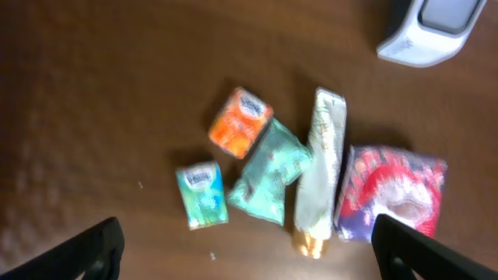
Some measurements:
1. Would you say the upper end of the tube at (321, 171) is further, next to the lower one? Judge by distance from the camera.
No.
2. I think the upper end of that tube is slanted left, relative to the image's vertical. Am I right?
No.
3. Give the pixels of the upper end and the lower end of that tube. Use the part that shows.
(333, 89) and (307, 256)
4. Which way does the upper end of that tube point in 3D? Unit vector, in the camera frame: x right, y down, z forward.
[0.12, -0.99, -0.11]
